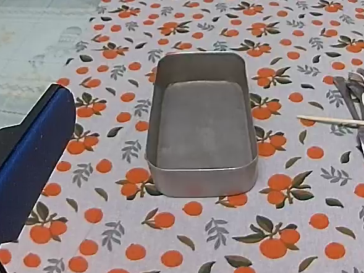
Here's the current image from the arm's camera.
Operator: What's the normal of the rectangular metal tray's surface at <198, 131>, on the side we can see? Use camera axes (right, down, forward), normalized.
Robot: [-0.08, -0.64, -0.76]
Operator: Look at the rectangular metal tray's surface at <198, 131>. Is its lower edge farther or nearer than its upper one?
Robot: Nearer.
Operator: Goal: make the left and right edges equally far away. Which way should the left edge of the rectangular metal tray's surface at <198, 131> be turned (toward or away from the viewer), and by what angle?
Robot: Turn it 4° toward the viewer.
